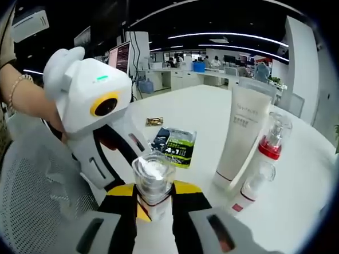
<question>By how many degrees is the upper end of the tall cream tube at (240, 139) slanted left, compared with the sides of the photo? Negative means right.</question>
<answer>-17</answer>
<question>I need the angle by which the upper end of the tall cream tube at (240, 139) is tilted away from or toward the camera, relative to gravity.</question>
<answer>4° away from the camera.</answer>
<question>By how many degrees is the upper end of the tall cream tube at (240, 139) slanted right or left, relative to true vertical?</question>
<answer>3° left.</answer>
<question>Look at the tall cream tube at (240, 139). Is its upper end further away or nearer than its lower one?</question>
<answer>Nearer.</answer>
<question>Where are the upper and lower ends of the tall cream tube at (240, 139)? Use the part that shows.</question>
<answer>(250, 88) and (220, 186)</answer>
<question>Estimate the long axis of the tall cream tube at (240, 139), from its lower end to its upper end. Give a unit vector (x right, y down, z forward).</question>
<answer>(0.01, -0.90, -0.43)</answer>
